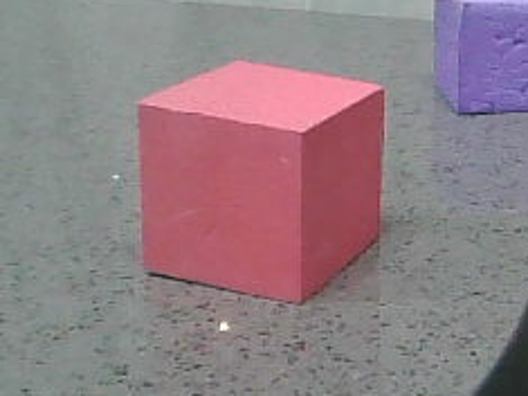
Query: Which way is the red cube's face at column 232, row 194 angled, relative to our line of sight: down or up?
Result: down
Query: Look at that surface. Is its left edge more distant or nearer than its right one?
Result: more distant
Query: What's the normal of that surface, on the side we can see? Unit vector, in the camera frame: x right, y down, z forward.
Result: [-0.52, 0.33, -0.79]
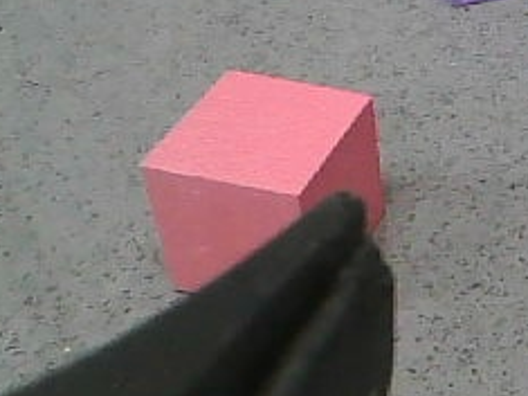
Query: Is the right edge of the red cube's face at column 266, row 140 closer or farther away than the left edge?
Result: closer
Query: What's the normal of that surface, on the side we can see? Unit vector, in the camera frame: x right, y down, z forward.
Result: [-0.15, -0.75, -0.65]
